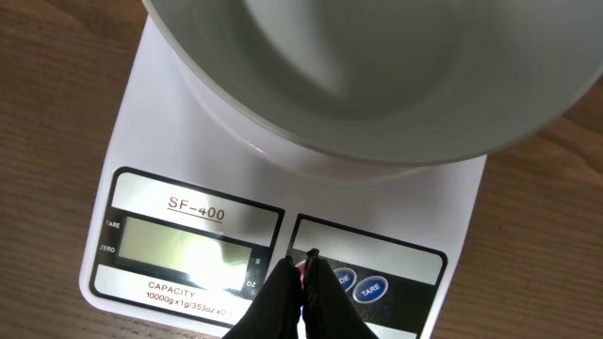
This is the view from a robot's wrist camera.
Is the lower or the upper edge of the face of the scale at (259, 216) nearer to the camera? The upper edge.
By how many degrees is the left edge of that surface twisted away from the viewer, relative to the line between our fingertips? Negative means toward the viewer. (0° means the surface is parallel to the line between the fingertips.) -4
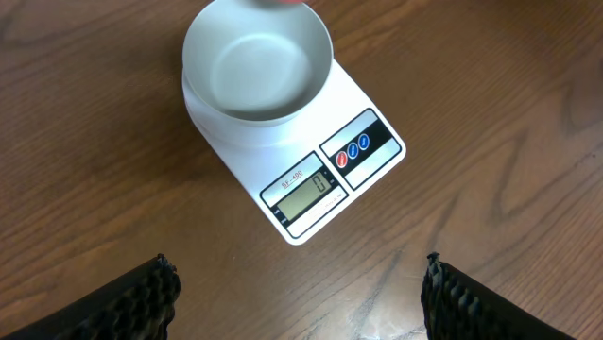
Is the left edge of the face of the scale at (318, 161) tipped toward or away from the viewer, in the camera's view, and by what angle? 11 degrees toward the viewer.
